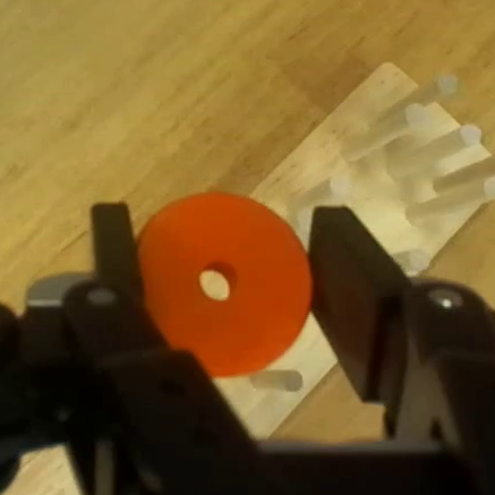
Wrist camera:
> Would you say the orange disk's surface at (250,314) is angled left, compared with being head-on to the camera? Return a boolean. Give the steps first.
Normal (right, down, forward): (0.19, -0.17, -0.97)
Result: False
